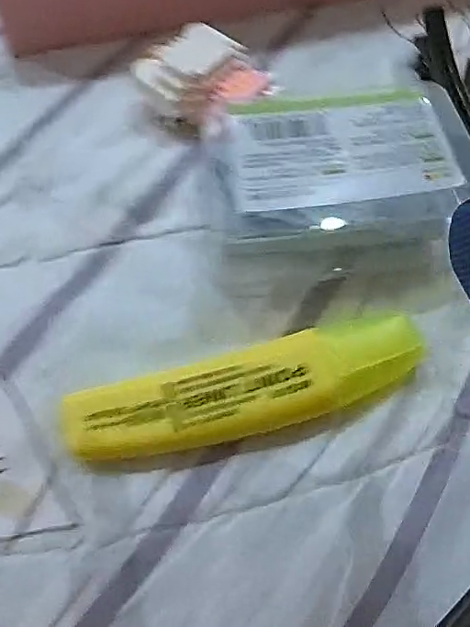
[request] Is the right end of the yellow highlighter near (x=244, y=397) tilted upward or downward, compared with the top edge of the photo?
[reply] Up
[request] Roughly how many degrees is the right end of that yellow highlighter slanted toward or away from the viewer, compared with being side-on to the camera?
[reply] Away by 4 degrees
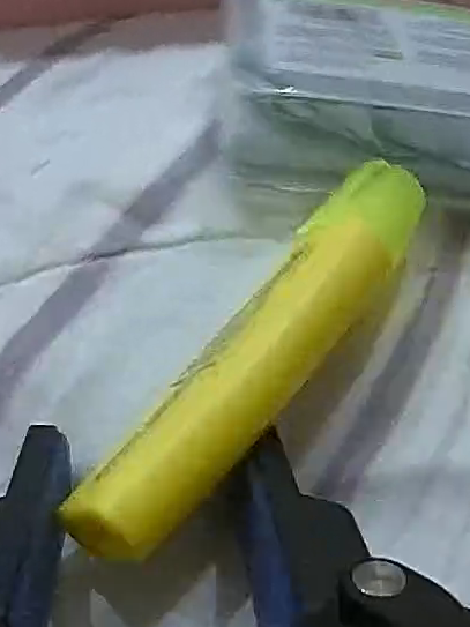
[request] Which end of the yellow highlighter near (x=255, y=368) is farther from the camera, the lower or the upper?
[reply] Upper
